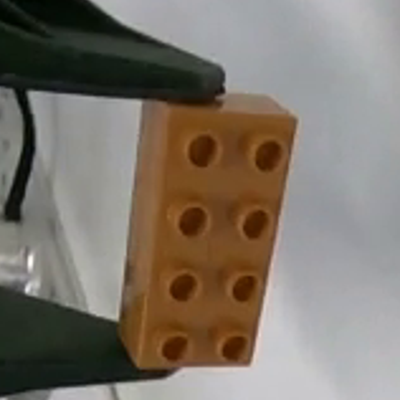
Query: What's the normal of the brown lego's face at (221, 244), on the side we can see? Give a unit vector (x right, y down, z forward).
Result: x=0.28, y=0.31, z=-0.91
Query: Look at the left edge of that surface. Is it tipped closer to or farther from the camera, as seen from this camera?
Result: Closer to the camera
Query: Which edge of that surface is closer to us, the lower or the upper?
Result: The upper edge
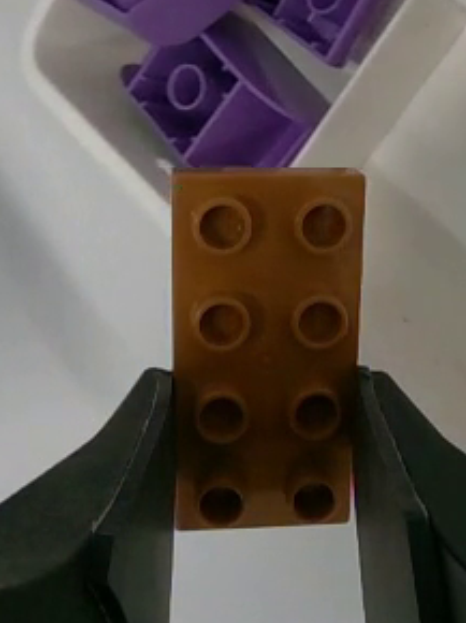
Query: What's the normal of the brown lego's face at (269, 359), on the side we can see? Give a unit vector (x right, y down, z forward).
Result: x=0.06, y=0.26, z=-0.96
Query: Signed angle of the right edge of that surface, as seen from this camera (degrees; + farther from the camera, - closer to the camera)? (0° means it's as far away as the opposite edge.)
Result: 6
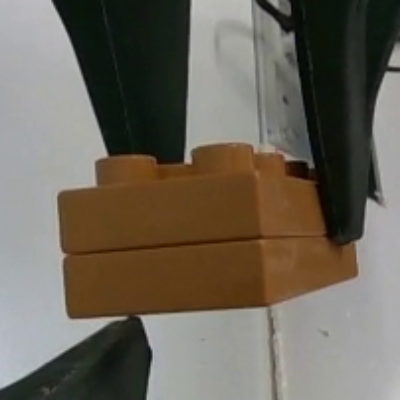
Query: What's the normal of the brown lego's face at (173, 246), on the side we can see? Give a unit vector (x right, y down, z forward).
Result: x=-0.36, y=-0.03, z=-0.93
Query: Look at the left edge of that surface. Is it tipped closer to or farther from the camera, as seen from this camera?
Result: Farther from the camera
